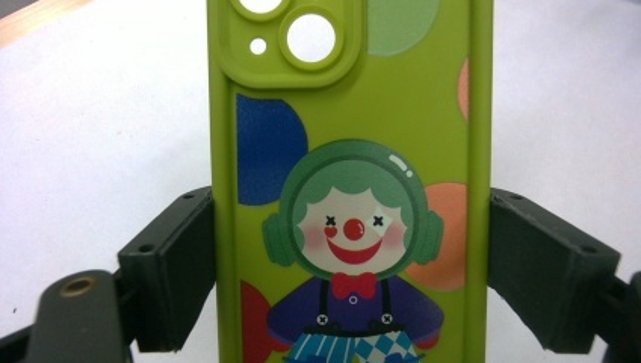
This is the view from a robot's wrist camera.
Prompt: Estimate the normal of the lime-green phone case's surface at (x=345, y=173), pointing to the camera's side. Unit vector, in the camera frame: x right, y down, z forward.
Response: [-0.02, 0.08, -1.00]

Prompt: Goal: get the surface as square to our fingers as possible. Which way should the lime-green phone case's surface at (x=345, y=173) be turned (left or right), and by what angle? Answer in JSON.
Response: {"turn": "right", "degrees": 1}

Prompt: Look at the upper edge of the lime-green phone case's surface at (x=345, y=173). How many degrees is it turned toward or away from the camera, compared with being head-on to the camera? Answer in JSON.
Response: {"direction": "toward", "degrees": 3}

